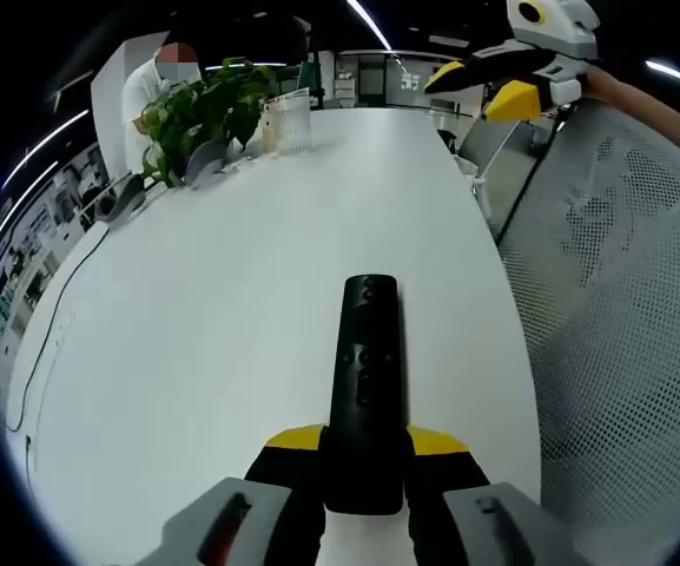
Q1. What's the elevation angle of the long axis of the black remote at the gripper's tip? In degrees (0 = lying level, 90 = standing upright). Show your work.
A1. Ends: lower (362, 514); upper (371, 274)
Axis, upper to lower (right, down, forward): x=-0.11, y=0.76, z=-0.65
Up: x=-0.09, y=-0.70, z=-0.71
Result: 3 degrees

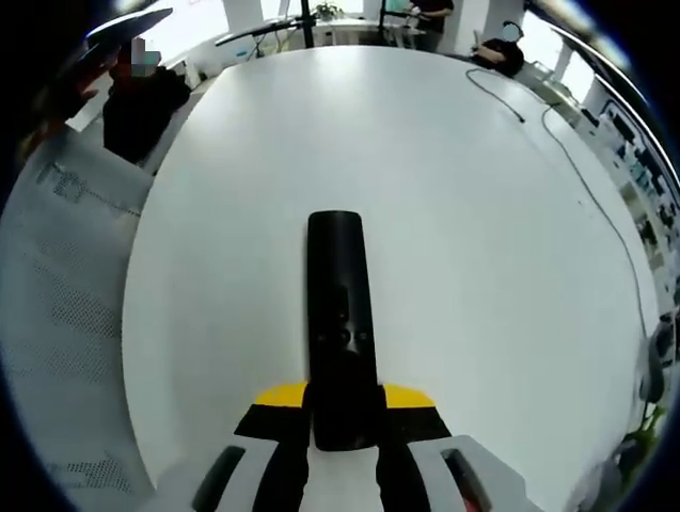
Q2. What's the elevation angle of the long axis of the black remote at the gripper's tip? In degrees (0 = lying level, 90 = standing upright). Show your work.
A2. Ends: upper (336, 211); lower (347, 450)
Axis, lower to upper (right, down, forward): x=-0.04, y=-0.88, z=0.47
Up: x=-0.02, y=-0.43, z=-0.90
Result: 2 degrees

